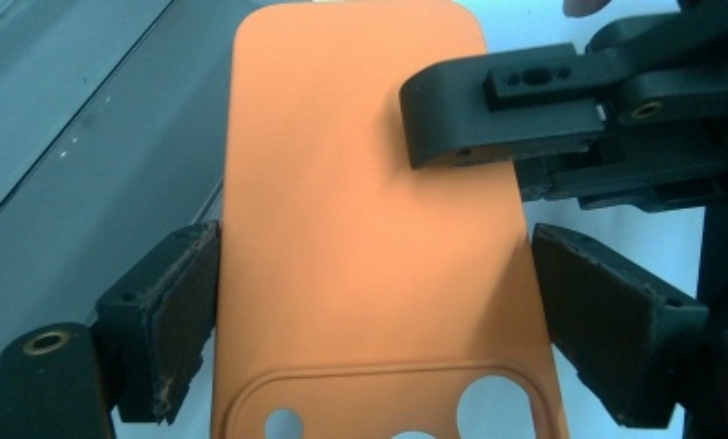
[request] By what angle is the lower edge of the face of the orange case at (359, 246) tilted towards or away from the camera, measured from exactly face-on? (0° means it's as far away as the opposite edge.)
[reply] Towards by 14 deg.
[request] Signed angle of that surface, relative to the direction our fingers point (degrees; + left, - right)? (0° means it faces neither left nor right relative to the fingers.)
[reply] 1
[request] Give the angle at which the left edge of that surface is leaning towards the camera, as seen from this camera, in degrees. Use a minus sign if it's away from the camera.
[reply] 2
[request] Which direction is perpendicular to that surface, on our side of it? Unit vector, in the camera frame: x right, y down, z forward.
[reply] (0.04, -0.31, -0.95)
